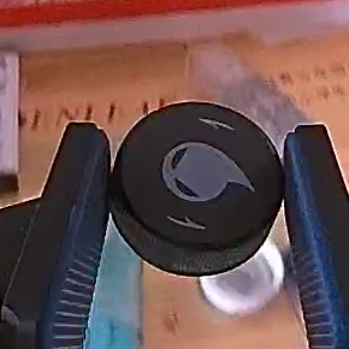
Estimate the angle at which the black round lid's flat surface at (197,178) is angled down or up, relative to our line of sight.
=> 27 degrees up
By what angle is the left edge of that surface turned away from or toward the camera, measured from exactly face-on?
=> 5 degrees toward the camera
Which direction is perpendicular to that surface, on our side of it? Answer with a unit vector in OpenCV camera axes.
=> [0.05, -0.46, -0.89]
